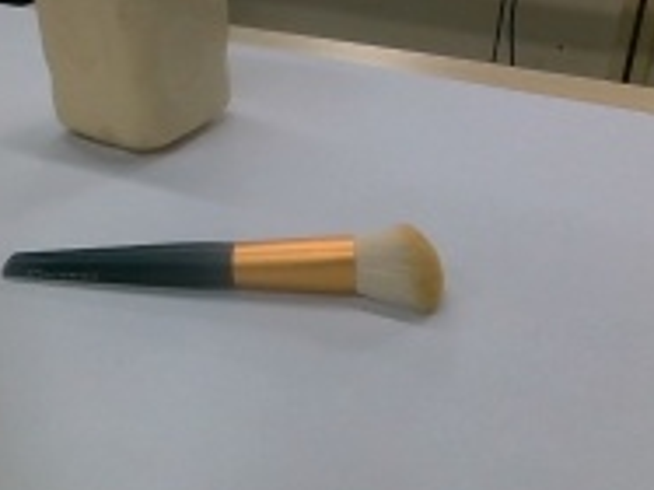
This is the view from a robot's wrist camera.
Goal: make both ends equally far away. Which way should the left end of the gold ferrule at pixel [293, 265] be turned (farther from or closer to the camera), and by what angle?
Turn it 6 deg closer to the camera
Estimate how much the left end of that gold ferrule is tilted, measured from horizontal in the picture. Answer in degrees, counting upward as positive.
0
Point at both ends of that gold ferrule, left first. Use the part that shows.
[232, 265] and [355, 265]
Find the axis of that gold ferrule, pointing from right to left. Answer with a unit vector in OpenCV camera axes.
x=-1.00, y=0.01, z=0.06
